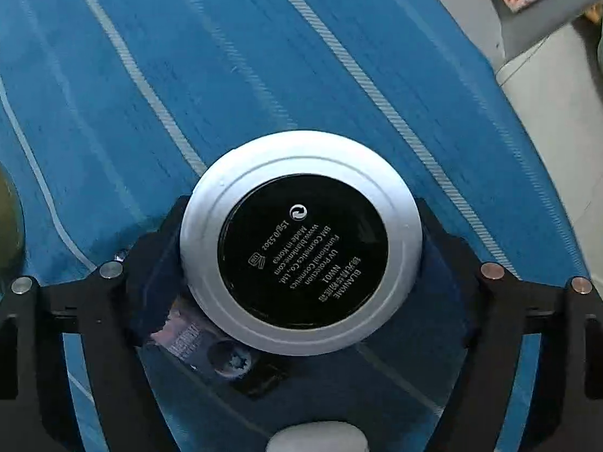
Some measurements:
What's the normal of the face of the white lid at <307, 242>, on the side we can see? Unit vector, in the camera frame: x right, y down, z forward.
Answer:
[0.01, 0.16, -0.99]
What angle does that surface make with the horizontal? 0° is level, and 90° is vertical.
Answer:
3°.
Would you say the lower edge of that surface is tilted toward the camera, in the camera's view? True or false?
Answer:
False.
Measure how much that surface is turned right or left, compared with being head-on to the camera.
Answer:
2° right.
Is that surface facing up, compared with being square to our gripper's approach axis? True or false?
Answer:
True.
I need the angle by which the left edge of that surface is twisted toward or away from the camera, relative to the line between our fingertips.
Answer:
0°.
